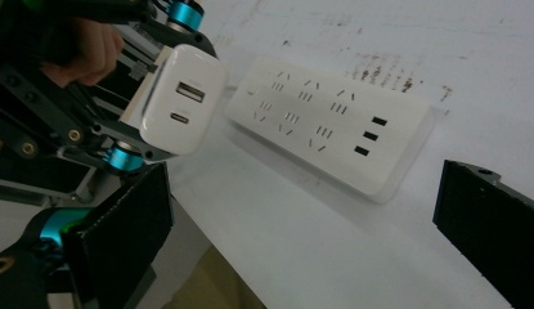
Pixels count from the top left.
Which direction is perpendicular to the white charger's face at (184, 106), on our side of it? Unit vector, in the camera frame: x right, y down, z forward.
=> [0.32, 0.20, -0.93]
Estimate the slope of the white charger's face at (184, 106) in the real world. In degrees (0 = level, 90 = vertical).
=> 65 degrees
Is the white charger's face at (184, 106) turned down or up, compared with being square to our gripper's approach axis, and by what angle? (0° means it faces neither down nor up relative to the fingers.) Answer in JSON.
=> {"direction": "up", "degrees": 6}
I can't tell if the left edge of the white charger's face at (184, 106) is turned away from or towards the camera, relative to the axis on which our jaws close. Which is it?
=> towards
